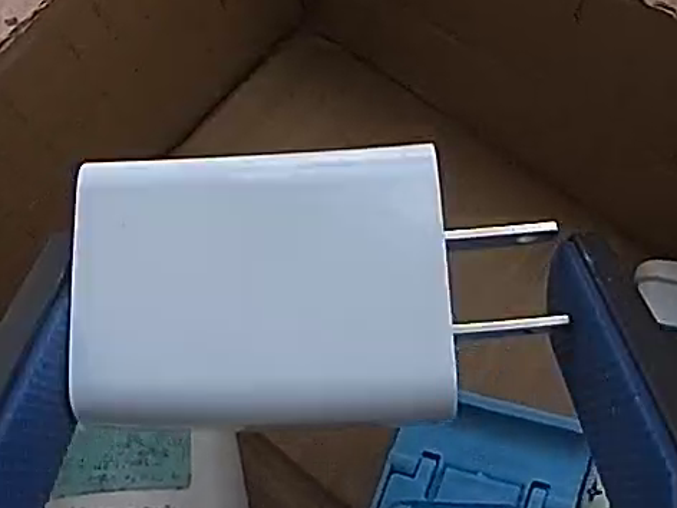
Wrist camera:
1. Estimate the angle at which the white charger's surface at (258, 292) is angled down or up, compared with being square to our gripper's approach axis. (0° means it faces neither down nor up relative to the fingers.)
45° up
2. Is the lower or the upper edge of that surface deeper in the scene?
The upper edge
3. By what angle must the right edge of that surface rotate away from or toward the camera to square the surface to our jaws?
Turn it 2° away from the camera
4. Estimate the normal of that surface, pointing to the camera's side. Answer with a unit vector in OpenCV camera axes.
x=-0.01, y=-0.26, z=-0.97
